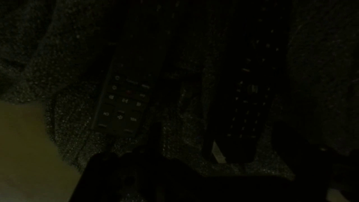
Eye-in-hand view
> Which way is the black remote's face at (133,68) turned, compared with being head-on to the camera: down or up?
Down.
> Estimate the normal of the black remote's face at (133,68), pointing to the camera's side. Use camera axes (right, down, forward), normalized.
(0.30, 0.38, -0.88)
